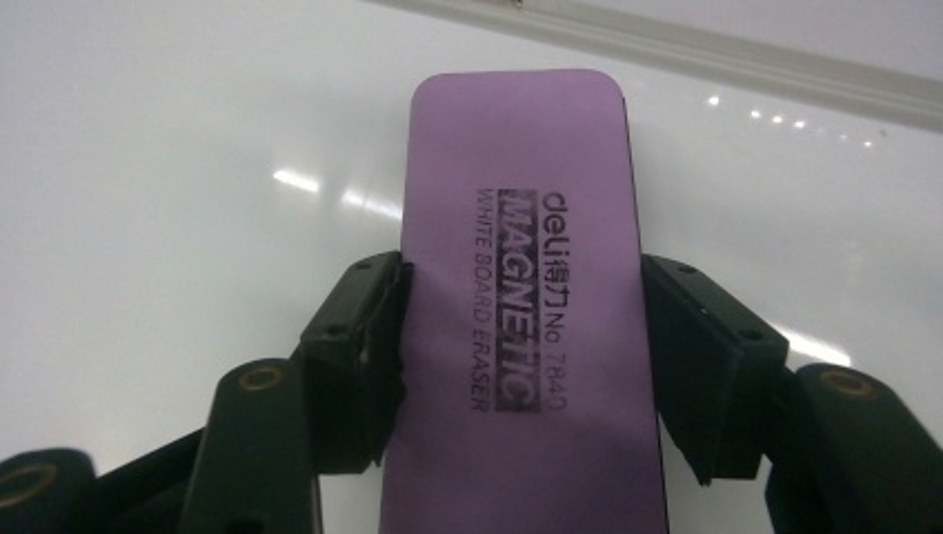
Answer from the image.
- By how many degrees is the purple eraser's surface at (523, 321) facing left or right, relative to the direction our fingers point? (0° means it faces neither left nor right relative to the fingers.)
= Left by 6 deg.
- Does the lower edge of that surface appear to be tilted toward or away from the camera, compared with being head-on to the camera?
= Toward the camera.
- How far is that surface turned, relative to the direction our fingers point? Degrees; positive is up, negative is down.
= 35
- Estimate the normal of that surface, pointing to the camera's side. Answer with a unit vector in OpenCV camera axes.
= [-0.07, -0.30, -0.95]
